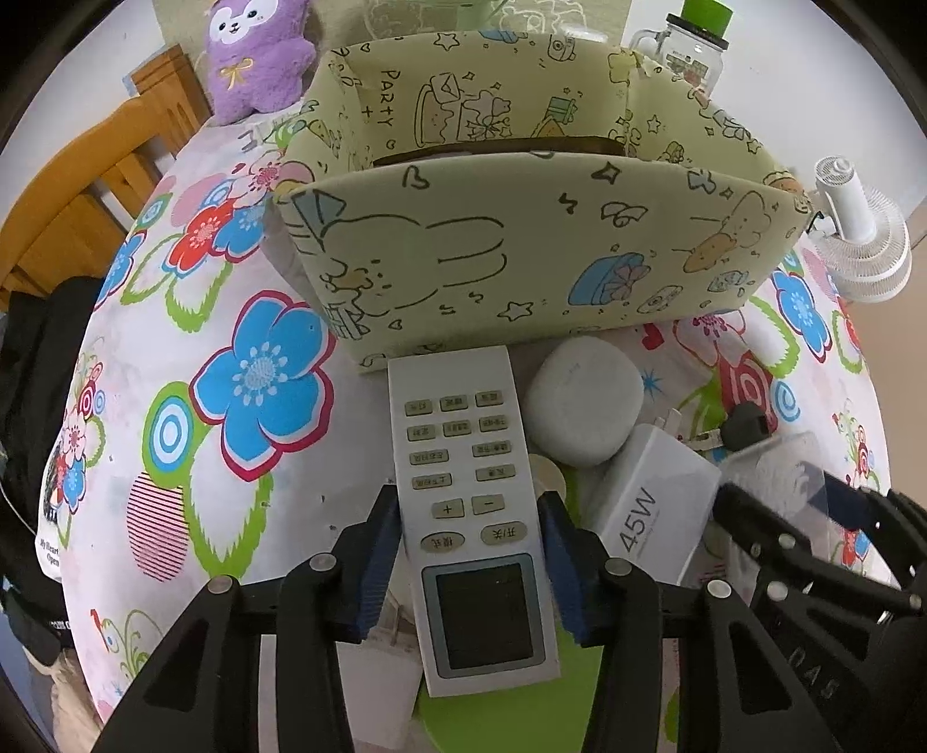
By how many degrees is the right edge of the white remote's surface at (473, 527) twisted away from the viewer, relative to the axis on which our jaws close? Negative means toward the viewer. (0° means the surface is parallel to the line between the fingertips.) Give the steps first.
Normal (right, down, forward): (-0.02, -0.41, -0.91)
Line between the fingertips: (1.00, 0.01, 0.00)
Result: -1
